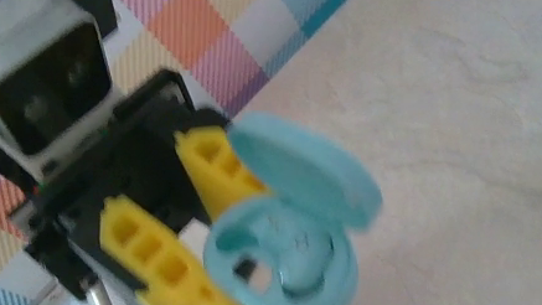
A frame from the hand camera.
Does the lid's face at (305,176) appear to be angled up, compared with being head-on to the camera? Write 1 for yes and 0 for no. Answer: 0
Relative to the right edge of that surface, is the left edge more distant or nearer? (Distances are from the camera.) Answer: More distant.
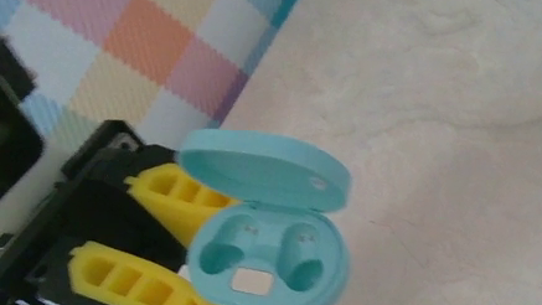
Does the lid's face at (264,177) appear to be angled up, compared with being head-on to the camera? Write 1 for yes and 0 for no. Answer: 0
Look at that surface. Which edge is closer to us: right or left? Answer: The right edge.
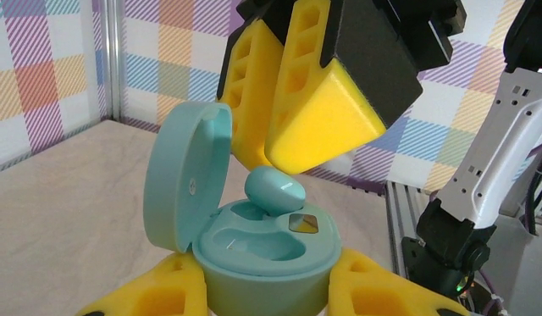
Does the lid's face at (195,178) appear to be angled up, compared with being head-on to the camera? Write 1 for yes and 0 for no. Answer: 0
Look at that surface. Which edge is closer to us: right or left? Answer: The left edge.
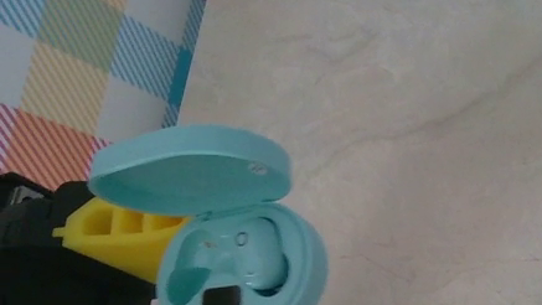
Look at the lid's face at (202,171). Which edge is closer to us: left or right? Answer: The right edge.
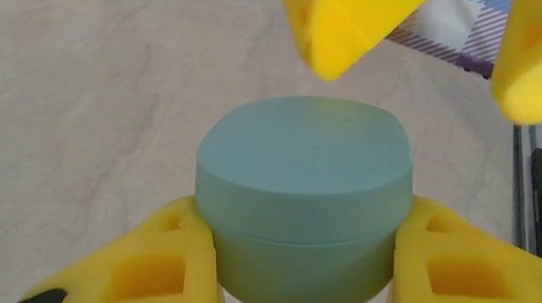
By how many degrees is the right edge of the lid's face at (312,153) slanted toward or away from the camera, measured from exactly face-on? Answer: 3° away from the camera.
